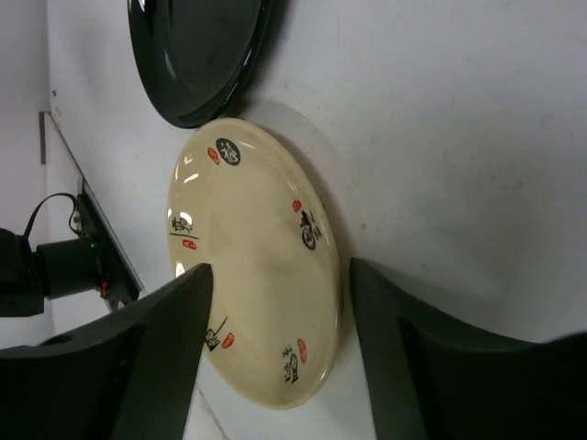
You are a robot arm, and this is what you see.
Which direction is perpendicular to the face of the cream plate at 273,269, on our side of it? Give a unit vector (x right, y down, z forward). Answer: (-0.74, 0.14, -0.66)
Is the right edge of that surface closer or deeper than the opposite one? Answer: closer
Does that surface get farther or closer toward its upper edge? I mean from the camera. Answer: closer
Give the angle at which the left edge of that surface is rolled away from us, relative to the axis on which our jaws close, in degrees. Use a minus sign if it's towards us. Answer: 47
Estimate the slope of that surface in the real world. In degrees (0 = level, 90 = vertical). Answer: 0°
